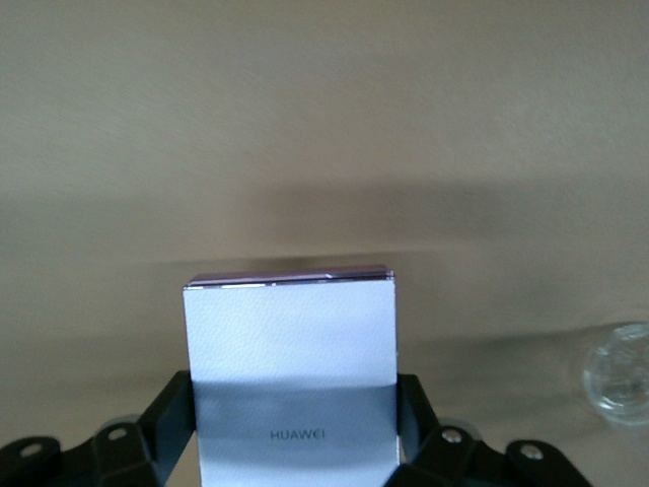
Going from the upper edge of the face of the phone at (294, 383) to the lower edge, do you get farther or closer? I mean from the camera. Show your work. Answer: Normal (right, down, forward): [-0.01, 0.07, -1.00]
Result: farther
